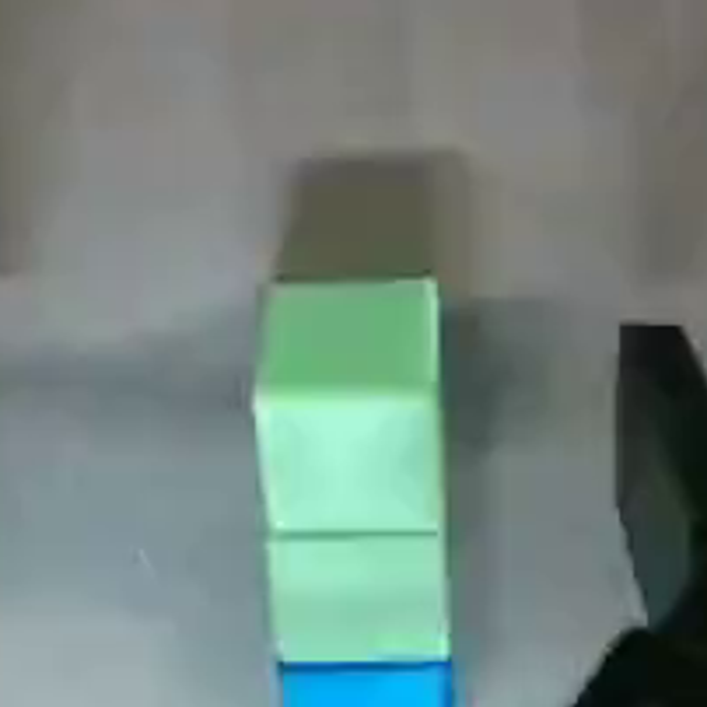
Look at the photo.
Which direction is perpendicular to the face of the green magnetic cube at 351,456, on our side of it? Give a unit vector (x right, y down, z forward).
(-0.06, 0.60, -0.80)

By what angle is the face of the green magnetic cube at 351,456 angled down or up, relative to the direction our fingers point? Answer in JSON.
{"direction": "down", "degrees": 12}

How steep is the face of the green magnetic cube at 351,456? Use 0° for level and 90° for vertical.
3°.

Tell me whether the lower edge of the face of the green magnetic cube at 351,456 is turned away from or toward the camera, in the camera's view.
Away.

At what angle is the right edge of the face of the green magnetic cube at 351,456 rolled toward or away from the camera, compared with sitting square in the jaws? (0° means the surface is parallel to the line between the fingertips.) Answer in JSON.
{"direction": "toward", "degrees": 2}

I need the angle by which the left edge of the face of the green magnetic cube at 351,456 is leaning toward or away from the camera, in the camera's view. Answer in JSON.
{"direction": "away", "degrees": 4}

